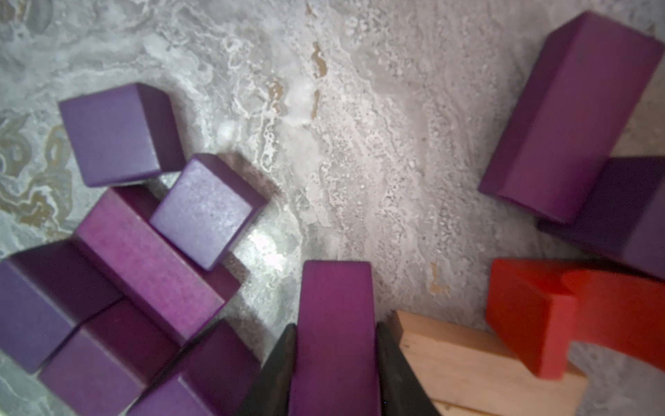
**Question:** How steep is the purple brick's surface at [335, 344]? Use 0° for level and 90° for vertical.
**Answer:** 40°

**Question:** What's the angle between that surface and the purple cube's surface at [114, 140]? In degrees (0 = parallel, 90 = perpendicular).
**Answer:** 40°

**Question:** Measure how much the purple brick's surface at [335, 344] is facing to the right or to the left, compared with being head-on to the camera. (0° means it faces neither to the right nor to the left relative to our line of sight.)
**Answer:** Left by 2°

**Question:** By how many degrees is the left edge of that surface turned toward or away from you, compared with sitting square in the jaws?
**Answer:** Away by 2°

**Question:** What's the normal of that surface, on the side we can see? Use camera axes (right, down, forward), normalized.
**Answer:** [-0.04, -0.50, -0.87]

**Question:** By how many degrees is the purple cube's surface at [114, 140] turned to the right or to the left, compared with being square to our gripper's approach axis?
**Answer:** Left by 2°

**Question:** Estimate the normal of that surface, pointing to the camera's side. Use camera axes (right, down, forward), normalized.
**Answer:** [-0.03, 0.18, -0.98]

